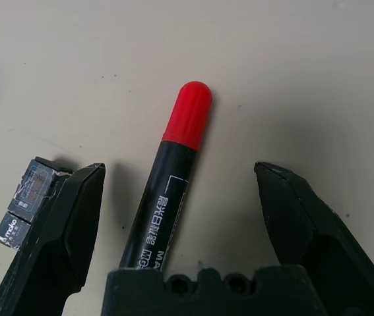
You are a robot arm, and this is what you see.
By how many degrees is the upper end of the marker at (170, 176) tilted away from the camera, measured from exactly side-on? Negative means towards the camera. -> 7
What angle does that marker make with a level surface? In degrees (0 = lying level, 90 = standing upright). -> 1 deg
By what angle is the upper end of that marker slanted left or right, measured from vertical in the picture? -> 17 deg right
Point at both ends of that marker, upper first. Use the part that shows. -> (199, 82) and (139, 273)
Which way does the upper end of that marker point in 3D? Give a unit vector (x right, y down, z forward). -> x=0.28, y=-0.94, z=0.19
